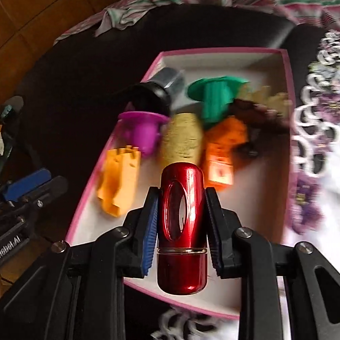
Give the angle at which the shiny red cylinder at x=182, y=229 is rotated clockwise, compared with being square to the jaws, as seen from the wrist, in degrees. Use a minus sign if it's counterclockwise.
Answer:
-2
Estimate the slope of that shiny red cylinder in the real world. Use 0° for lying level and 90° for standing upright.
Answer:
8 degrees
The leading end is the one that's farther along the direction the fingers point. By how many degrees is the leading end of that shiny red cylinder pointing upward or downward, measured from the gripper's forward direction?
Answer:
48 degrees up
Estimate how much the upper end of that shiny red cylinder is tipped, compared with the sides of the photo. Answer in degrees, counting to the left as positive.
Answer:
1
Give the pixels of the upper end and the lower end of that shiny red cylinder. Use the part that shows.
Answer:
x=180, y=162 and x=183, y=294
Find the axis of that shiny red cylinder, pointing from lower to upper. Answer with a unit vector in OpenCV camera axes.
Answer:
x=0.00, y=-0.95, z=0.31
